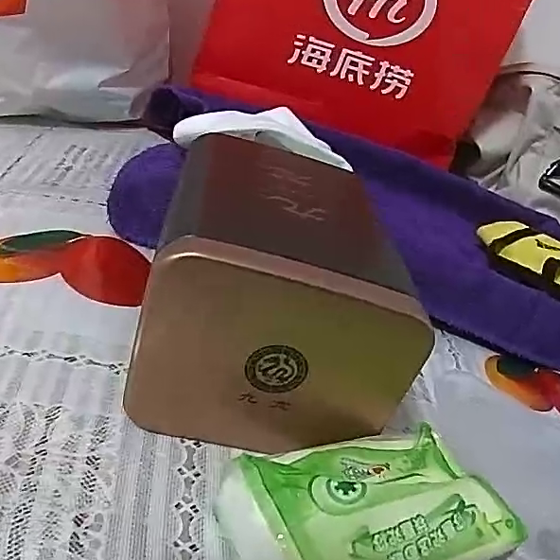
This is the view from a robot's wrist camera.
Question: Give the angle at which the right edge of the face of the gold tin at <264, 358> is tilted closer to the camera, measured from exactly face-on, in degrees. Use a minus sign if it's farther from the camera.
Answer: -4

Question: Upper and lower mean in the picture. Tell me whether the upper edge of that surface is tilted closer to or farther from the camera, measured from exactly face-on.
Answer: Closer to the camera.

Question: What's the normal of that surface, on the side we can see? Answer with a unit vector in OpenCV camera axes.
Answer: x=0.07, y=0.45, z=-0.89

